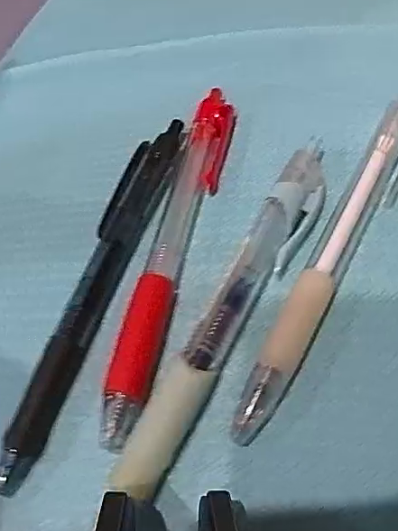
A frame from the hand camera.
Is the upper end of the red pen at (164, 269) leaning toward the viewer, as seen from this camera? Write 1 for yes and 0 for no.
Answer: 0
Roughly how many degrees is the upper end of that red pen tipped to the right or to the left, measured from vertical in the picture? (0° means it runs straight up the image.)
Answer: 19 deg right
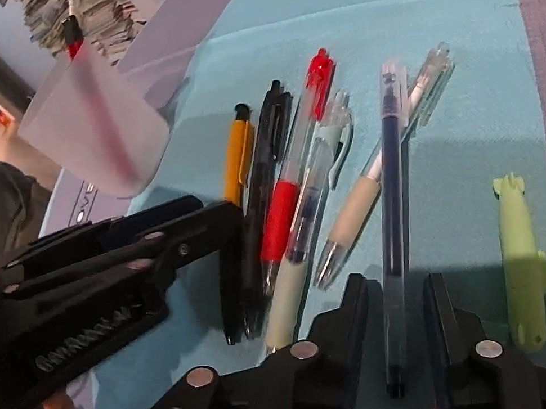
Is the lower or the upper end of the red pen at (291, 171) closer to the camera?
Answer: lower
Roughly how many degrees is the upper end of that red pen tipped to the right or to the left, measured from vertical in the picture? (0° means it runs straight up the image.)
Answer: 15 deg right
